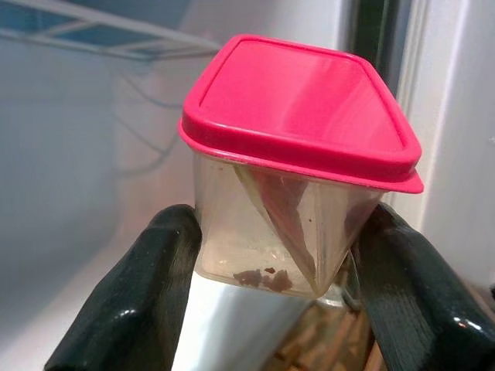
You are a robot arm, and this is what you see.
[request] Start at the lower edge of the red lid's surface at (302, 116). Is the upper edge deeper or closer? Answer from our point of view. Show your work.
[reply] Normal (right, down, forward): x=0.12, y=-0.80, z=-0.59
Result: deeper
